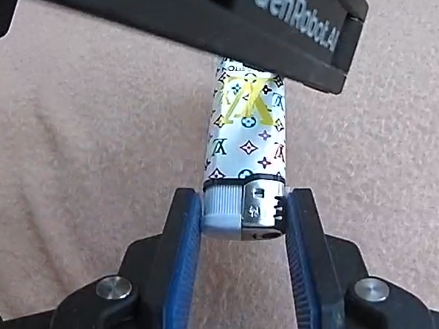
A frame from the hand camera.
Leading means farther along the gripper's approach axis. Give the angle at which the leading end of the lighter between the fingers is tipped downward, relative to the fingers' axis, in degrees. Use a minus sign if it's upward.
-39

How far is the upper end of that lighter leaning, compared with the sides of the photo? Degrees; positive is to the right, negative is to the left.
3

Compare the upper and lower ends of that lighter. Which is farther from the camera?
Upper.

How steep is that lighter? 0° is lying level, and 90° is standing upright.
3 degrees.

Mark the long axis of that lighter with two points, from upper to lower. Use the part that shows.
column 249, row 59 and column 239, row 239

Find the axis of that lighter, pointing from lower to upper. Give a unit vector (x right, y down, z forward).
[0.08, -0.89, 0.44]

